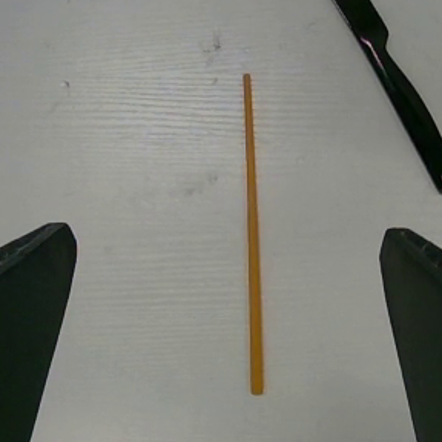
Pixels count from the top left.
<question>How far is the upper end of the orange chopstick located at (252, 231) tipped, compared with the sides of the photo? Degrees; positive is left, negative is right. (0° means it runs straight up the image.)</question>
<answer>2</answer>
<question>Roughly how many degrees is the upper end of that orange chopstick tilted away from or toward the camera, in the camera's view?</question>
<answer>1° away</answer>
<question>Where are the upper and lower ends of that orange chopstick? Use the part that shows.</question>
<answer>(247, 74) and (258, 395)</answer>
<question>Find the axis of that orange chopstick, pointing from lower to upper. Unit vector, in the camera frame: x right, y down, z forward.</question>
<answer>(-0.03, -1.00, 0.04)</answer>
